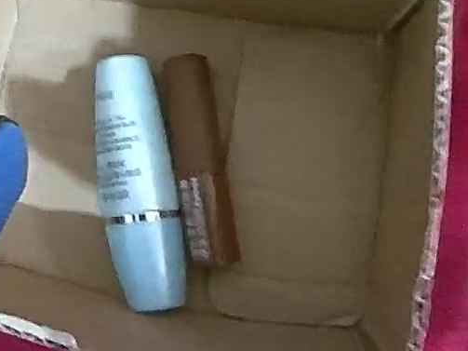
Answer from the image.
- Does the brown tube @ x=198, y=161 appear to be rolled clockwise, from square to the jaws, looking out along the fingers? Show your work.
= Ends: upper x=182, y=55; lower x=217, y=267
Axis, lower to upper (right, down, forward): [-0.17, -0.98, 0.09]
Fingers: [0.05, -0.60, 0.80]
Result: Nope
